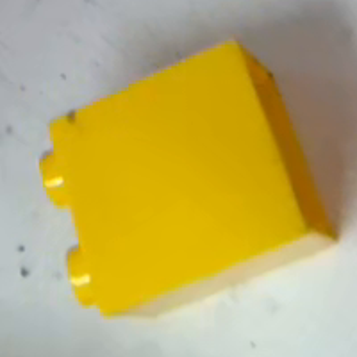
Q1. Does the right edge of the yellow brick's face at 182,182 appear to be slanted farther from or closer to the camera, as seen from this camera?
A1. closer to the camera

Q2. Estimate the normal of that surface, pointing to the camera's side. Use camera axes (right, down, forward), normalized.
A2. x=-0.26, y=-0.09, z=-0.96

